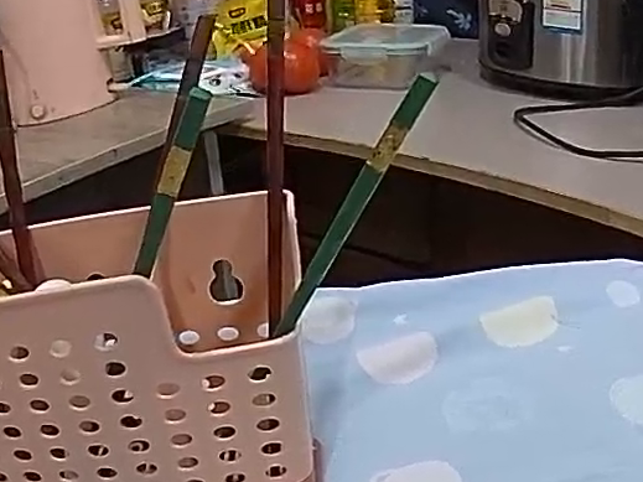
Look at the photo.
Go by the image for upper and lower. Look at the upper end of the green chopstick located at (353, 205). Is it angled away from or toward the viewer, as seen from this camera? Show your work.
Ends: upper (431, 72); lower (278, 341)
Axis, lower to upper (right, down, forward): x=0.41, y=-0.76, z=-0.50
Result: Toward the viewer.

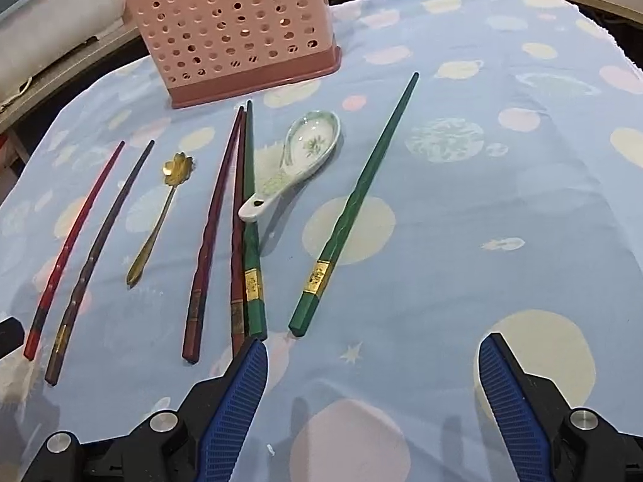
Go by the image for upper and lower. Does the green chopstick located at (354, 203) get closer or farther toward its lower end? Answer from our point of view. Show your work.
Ends: lower (293, 335); upper (417, 72)
Axis, upper to lower (right, down, forward): x=-0.37, y=0.75, z=-0.55
Result: Closer.

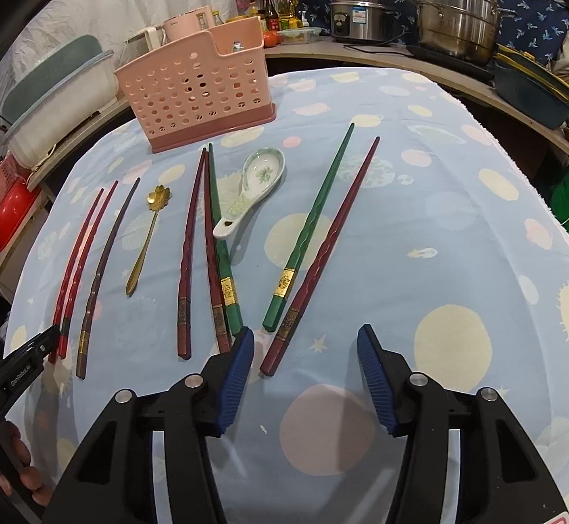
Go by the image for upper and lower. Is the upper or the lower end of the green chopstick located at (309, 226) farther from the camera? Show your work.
Ends: upper (353, 123); lower (266, 331)
Axis, lower to upper (right, down, forward): x=0.35, y=-0.81, z=0.47
Result: The upper end.

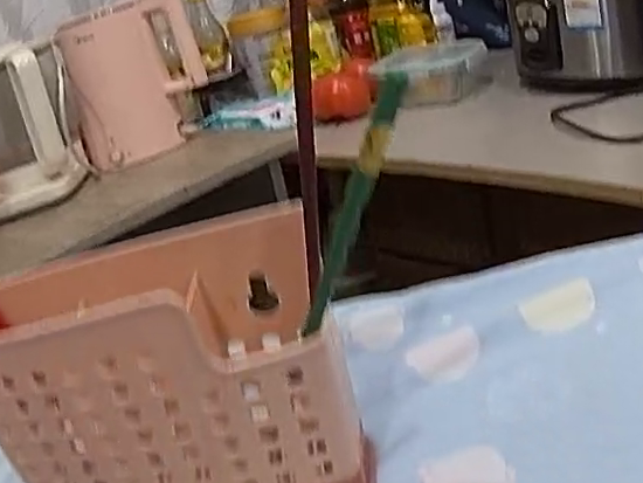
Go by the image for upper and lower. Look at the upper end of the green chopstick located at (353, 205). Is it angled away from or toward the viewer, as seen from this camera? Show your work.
Ends: upper (400, 73); lower (308, 338)
Axis, lower to upper (right, down, forward): x=0.26, y=-0.82, z=-0.52
Result: Toward the viewer.

